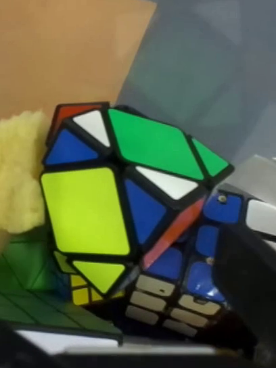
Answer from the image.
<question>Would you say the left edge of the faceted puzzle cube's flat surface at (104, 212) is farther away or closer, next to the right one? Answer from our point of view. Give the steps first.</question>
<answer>Normal (right, down, forward): (-0.47, 0.30, -0.83)
Result: Farther away</answer>
